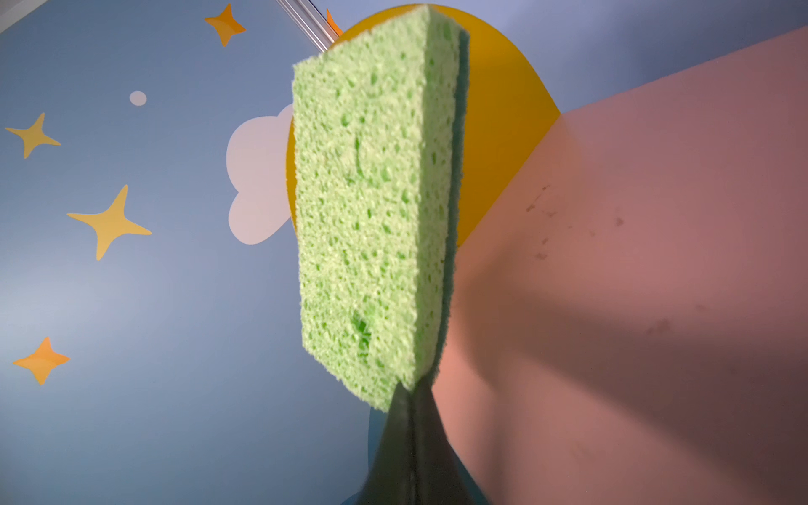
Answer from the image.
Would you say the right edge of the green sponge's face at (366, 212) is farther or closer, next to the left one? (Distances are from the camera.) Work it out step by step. Normal (right, down, forward): x=-0.67, y=0.18, z=-0.72
Result: Closer.
